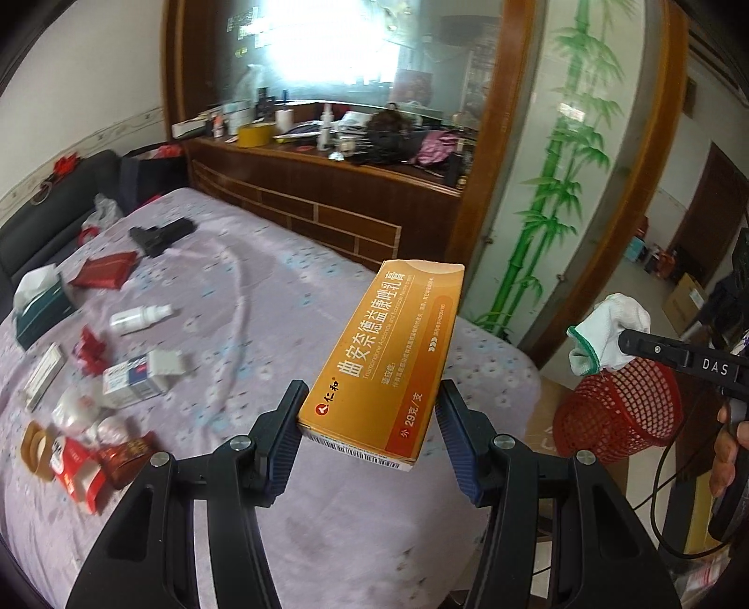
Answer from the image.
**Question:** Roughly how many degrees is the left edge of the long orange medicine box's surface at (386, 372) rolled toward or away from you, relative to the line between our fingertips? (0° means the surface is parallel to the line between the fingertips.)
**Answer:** 1° away

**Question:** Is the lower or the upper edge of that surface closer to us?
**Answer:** Lower

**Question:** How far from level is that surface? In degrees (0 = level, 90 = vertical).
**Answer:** 5°

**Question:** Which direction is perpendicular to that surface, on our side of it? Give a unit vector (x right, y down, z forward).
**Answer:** [-0.01, -0.70, -0.71]

